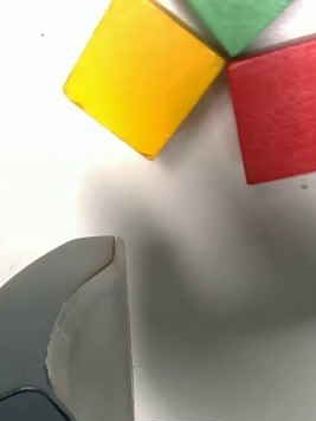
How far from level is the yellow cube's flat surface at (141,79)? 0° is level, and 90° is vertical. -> 1°
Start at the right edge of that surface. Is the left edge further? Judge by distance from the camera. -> Yes
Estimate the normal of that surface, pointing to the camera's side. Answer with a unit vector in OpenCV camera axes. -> (-0.12, 0.33, -0.94)
